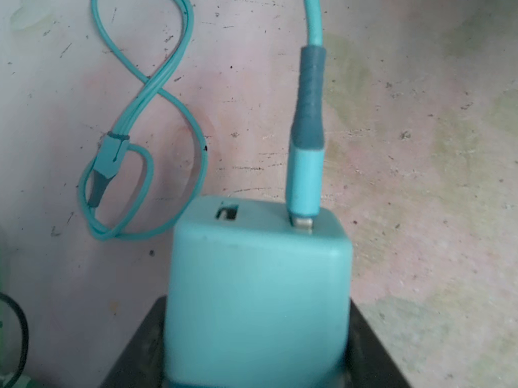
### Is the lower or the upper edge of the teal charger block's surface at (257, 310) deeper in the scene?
The lower edge

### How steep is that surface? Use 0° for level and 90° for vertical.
15 deg

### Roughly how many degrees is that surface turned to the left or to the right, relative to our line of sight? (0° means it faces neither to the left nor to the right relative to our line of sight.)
4 deg to the left

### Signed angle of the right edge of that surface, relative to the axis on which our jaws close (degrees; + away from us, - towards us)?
-5

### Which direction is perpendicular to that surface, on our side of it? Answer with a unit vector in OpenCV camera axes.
[-0.05, 0.20, -0.98]

